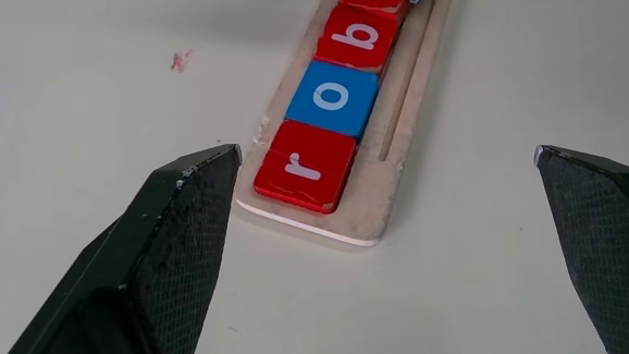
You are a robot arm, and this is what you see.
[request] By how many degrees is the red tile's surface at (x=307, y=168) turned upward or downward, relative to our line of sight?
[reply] 24° up
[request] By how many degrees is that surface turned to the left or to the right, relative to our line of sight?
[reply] 7° left
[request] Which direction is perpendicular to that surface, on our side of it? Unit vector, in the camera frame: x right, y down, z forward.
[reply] x=-0.09, y=-0.38, z=-0.92
